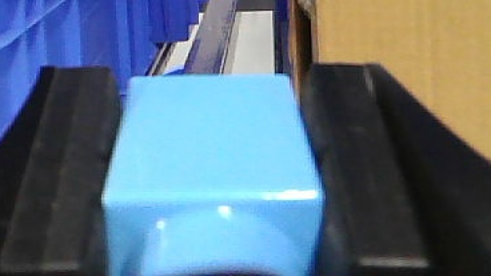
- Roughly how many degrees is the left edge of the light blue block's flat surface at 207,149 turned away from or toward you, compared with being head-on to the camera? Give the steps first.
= Normal (right, down, forward): [0.05, -0.82, -0.57]
Result: Toward me by 2 degrees
